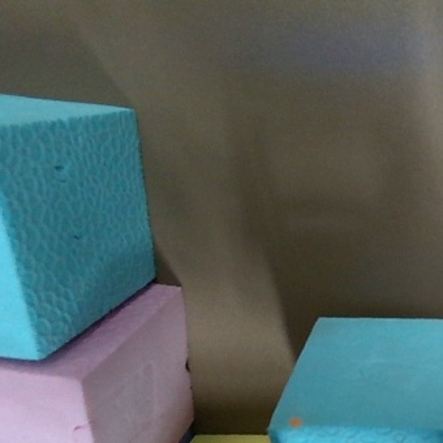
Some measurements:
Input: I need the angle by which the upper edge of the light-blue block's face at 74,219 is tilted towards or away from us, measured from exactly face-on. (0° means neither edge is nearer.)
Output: 6° towards.
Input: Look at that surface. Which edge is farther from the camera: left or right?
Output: Right.
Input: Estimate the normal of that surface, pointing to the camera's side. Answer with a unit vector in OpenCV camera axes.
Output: (0.92, 0.07, -0.39)
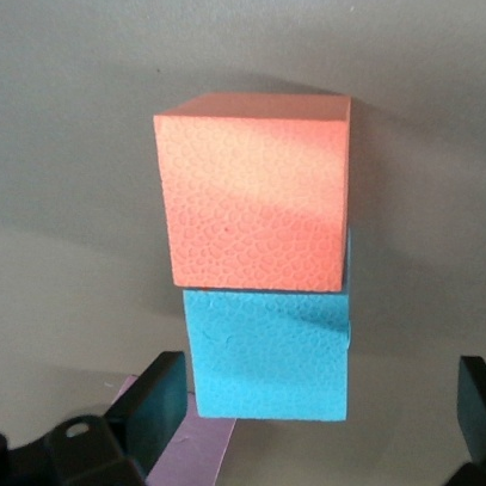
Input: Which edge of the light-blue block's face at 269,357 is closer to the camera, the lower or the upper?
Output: Upper.
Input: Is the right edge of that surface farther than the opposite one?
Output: No.
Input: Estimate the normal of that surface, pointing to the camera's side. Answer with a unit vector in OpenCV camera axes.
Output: (-0.22, 0.42, -0.88)
